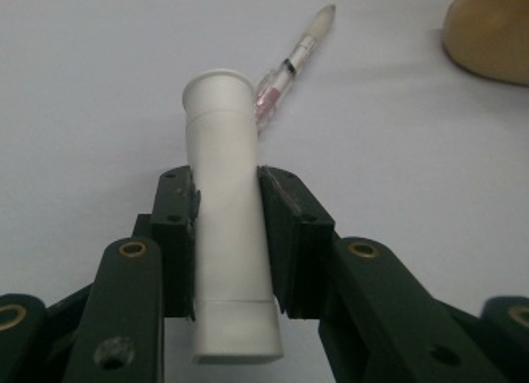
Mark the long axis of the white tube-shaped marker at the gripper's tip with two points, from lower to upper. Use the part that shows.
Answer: (237, 359) and (216, 70)
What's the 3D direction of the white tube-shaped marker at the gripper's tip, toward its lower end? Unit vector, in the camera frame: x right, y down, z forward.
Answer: x=0.11, y=0.93, z=-0.35
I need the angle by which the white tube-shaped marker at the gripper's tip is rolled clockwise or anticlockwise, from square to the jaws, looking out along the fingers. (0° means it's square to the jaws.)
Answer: anticlockwise by 2 degrees
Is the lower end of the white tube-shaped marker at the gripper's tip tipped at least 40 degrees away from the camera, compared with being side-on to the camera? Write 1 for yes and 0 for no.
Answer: 0
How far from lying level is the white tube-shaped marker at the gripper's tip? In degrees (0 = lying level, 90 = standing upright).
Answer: 14 degrees
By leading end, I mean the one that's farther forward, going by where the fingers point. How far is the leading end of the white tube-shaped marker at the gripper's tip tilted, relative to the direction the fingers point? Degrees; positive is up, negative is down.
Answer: 51
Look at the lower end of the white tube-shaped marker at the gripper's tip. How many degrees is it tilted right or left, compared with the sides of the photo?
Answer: right by 4 degrees
